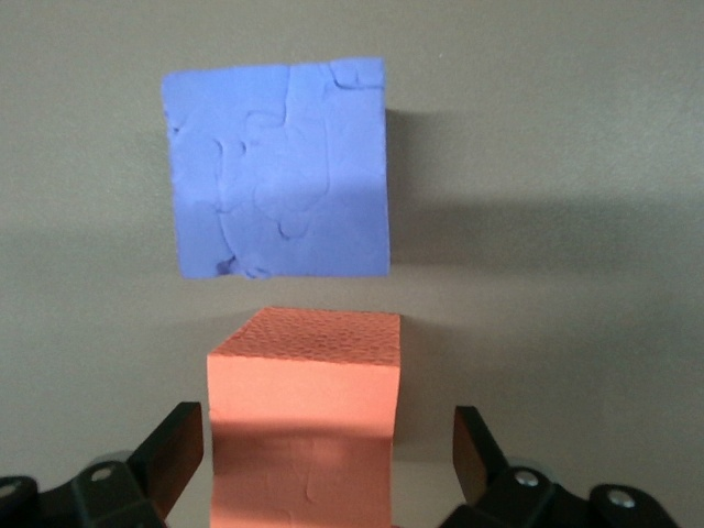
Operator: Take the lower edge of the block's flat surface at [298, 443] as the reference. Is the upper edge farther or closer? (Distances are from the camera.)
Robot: Closer.
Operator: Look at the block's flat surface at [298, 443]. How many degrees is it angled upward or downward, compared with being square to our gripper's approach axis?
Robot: 2° down.
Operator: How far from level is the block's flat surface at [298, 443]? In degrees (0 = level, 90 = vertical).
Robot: 2°.
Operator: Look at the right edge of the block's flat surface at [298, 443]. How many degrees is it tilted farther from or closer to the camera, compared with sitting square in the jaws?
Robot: 3° closer.
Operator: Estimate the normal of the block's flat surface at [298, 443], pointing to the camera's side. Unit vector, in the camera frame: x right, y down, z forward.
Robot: (-0.07, 0.11, -0.99)
